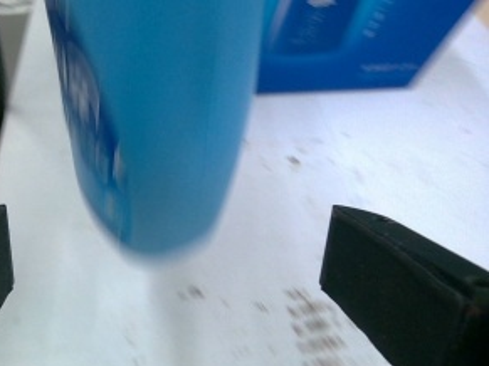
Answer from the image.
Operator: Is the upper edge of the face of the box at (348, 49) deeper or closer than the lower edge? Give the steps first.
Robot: Normal (right, down, forward): [0.18, 0.82, -0.54]
Result: Closer.
